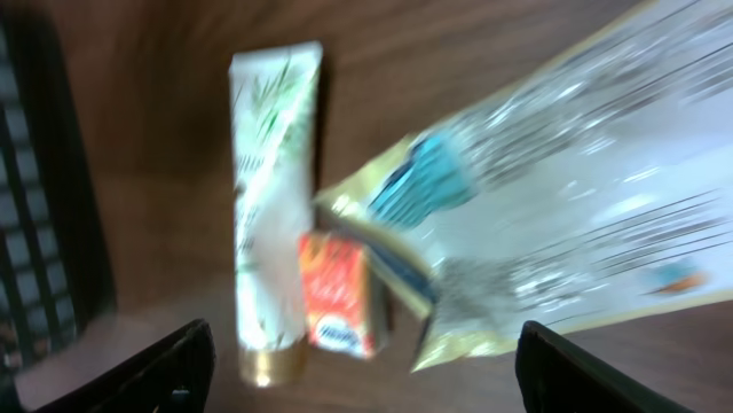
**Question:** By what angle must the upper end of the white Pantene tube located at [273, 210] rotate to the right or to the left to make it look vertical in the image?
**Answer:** turn it 2 degrees to the left

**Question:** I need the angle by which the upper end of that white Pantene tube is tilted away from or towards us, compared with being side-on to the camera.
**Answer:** 9 degrees towards us

